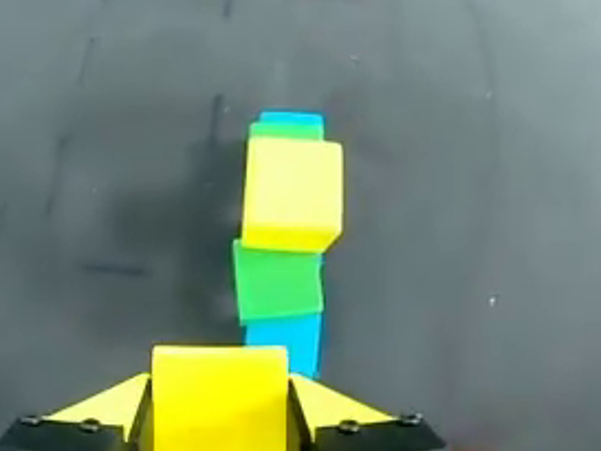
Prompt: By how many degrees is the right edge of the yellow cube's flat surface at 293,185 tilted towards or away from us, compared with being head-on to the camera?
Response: 6 degrees away from us

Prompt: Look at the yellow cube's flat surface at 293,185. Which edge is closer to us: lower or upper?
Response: the lower edge

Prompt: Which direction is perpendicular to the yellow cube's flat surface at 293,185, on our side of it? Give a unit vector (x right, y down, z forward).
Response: x=0.12, y=-0.26, z=-0.96

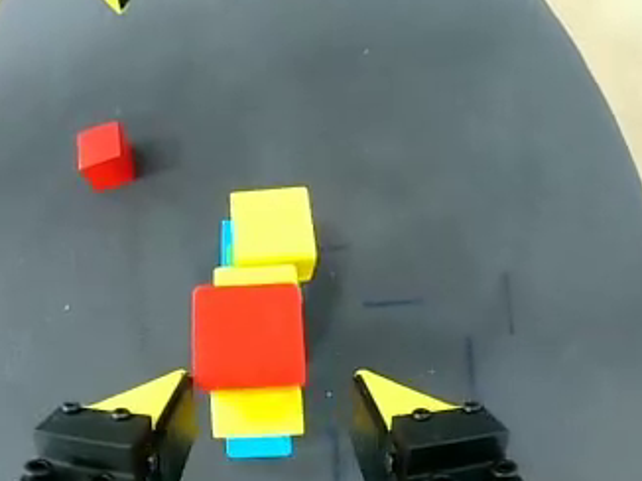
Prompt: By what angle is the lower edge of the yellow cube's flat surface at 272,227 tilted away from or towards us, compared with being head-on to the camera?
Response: 25 degrees towards us

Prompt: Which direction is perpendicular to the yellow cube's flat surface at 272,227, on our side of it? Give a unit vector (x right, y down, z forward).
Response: x=0.08, y=-0.39, z=-0.92

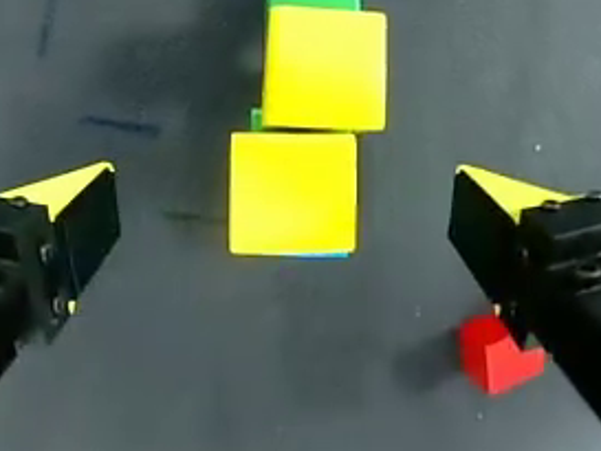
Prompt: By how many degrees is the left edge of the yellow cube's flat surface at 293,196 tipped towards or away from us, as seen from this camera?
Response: 5 degrees towards us

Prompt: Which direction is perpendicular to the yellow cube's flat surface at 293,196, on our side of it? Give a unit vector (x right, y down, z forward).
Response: x=0.10, y=0.20, z=-0.98

